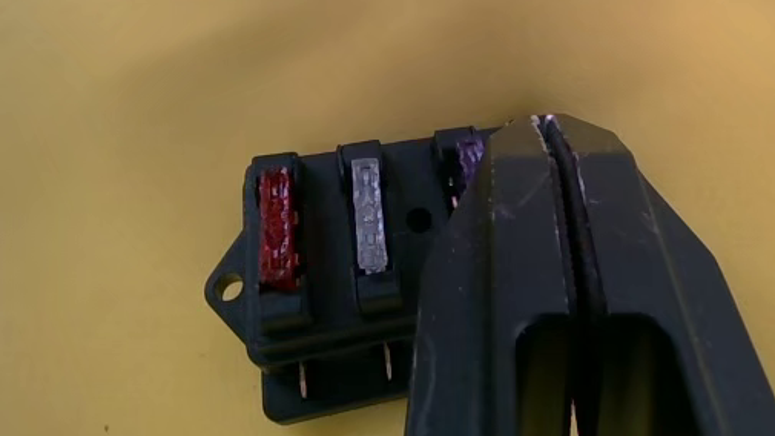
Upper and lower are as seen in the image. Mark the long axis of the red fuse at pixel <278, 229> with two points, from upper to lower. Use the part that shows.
<276, 168> and <280, 292>
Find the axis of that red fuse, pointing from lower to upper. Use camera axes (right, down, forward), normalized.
(-0.15, -0.86, 0.49)
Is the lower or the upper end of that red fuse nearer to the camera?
lower
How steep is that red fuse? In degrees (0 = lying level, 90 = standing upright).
9 deg
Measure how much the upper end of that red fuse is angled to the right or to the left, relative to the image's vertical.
2 deg left
